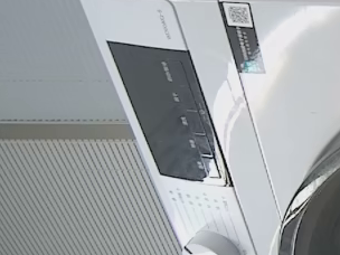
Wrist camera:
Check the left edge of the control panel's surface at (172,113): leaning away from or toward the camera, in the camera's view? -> Away
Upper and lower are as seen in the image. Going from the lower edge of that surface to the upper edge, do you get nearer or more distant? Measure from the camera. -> Nearer
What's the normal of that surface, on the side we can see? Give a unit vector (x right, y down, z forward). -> (-0.54, 0.57, -0.62)
